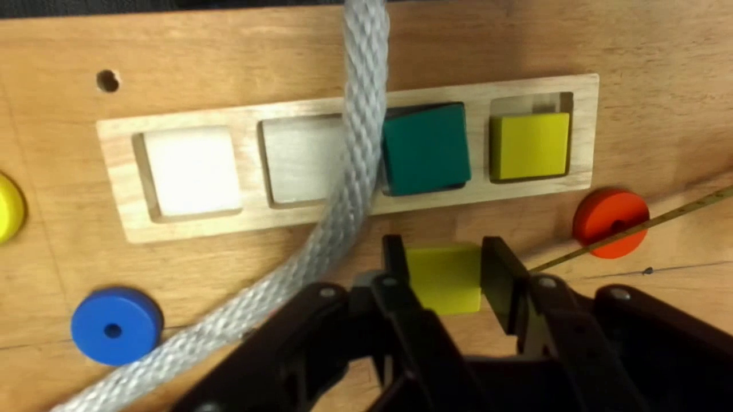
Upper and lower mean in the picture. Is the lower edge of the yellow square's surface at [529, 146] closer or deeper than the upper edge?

Deeper.

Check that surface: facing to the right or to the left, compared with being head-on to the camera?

Right.

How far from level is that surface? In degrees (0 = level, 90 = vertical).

1°.

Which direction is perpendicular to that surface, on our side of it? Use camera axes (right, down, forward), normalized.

[0.13, 0.29, -0.95]

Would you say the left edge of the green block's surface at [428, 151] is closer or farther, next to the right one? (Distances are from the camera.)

Closer.

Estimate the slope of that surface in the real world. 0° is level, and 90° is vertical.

1°.

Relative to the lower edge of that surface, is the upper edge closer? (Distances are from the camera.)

Yes.

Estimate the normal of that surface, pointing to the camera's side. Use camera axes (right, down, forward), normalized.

[0.12, 0.28, -0.95]

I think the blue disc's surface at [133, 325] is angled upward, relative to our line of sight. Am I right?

No.

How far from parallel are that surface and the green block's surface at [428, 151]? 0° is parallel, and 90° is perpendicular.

4°.

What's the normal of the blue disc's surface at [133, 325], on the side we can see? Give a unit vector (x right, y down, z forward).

[0.13, 0.21, -0.97]

